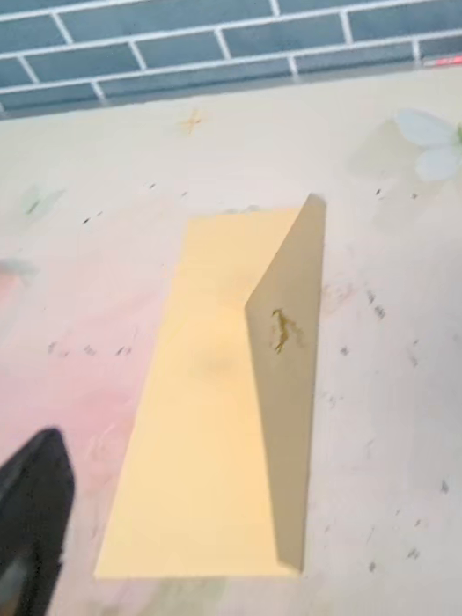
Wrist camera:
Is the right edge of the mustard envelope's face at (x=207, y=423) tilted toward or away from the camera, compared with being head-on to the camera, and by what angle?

22 degrees toward

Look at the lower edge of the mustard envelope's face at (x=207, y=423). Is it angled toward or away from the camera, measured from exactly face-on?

toward

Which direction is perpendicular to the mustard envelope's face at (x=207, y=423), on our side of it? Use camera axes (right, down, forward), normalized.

(-0.31, -0.53, -0.79)

